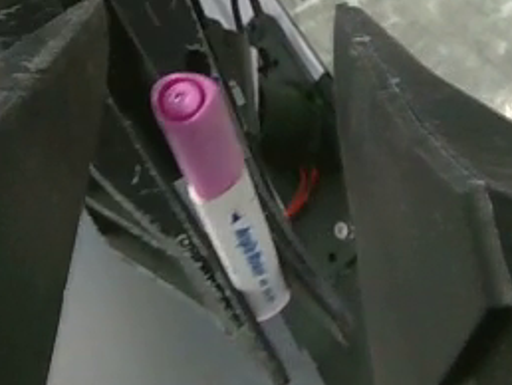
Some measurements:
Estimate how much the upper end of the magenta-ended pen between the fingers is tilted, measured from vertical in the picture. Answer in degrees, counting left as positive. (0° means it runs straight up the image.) 22
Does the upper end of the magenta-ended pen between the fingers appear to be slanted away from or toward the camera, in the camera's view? Toward
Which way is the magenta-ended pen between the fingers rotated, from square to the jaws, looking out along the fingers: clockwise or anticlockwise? Anticlockwise
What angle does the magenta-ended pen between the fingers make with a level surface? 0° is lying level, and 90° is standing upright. 52 degrees
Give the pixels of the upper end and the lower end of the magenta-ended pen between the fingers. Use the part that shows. (176, 72) and (272, 316)
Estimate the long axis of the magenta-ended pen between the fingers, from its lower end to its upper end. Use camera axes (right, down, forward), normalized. (-0.14, -0.41, -0.90)
